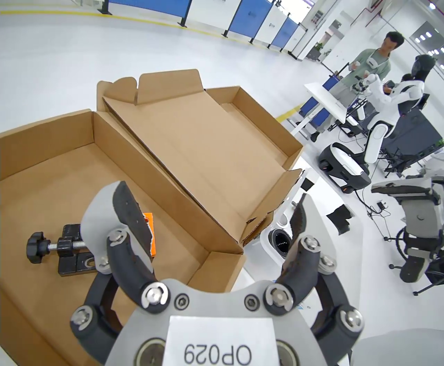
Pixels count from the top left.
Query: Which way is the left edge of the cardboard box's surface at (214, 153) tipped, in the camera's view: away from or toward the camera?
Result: Toward
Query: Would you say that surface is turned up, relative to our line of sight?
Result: Yes
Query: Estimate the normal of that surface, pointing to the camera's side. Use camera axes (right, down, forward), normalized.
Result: x=0.45, y=-0.51, z=-0.74
